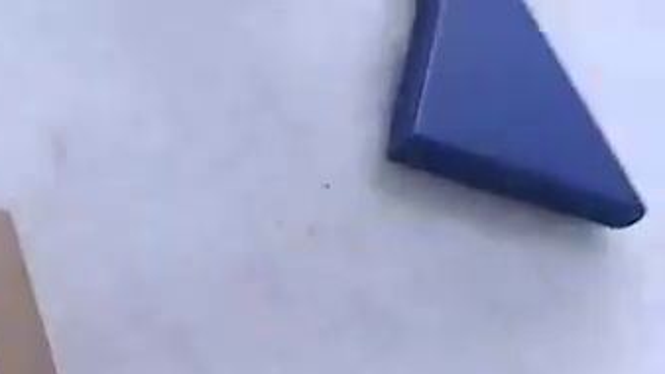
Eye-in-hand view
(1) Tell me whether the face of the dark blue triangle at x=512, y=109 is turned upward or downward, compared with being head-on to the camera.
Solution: up
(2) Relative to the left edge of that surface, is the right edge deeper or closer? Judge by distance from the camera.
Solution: deeper
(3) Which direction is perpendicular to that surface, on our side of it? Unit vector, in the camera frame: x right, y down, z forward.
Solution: [0.40, -0.34, -0.85]
